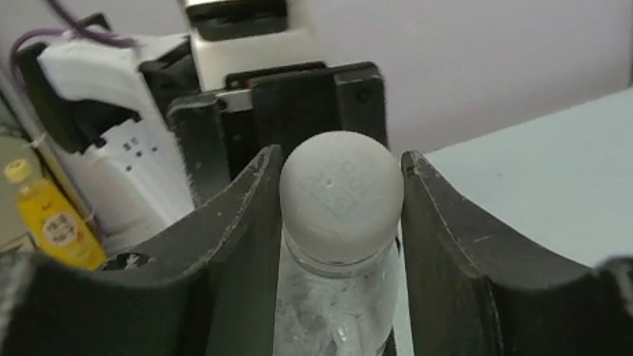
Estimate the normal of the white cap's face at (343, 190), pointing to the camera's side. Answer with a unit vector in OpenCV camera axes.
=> (-0.08, -0.21, -0.97)
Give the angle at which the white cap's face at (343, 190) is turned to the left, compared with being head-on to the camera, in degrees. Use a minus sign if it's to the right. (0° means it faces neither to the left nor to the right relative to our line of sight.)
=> 2
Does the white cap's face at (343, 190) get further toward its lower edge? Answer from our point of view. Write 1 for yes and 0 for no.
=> 0
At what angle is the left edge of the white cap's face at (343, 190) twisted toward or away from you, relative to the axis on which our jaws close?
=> Away by 1 deg
